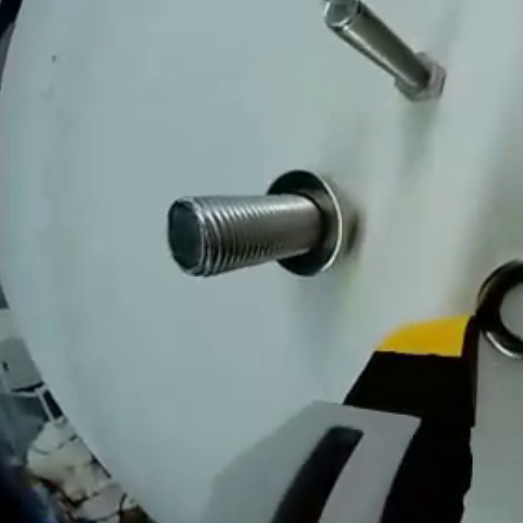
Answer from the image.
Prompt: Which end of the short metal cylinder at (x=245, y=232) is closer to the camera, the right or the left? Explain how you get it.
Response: Ends: left (x=168, y=240); right (x=324, y=222)
Axis, right to left (right, down, forward): x=-0.62, y=0.16, z=-0.76
Result: the left end

